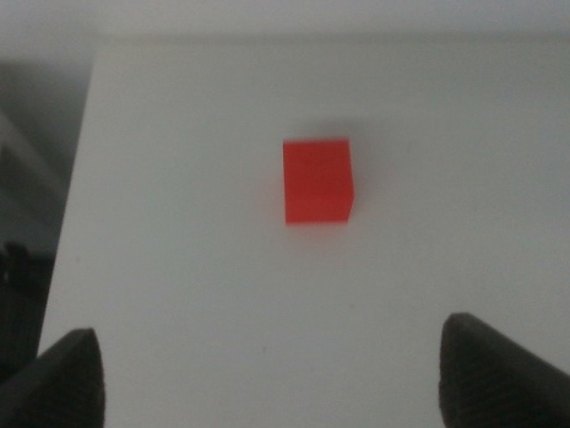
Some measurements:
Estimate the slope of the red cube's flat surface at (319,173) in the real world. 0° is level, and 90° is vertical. 1°
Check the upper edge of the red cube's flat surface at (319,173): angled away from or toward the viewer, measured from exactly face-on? Away from the viewer
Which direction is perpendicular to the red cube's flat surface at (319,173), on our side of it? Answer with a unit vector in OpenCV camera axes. x=-0.02, y=-0.45, z=-0.89
